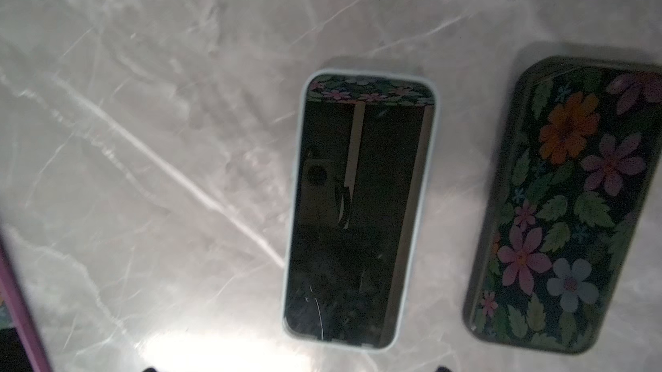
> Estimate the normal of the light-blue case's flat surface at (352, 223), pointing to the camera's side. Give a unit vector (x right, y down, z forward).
x=0.00, y=0.01, z=-1.00
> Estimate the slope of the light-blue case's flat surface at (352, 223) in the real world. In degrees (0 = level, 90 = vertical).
4°.
